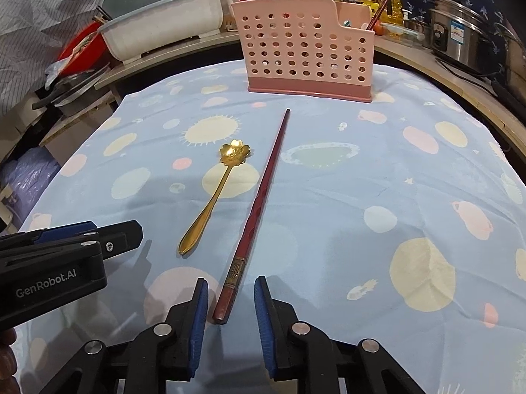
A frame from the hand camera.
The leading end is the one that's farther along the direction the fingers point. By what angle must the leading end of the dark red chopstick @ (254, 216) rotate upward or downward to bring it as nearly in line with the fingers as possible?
Turn it down by 41 deg

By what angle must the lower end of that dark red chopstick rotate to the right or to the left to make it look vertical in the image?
Turn it right by 18 deg

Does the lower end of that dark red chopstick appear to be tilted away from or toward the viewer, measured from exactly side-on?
Toward

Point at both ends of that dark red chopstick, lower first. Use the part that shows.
(217, 324) and (288, 109)

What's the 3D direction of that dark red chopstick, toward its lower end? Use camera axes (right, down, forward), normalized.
(-0.23, 0.70, -0.67)

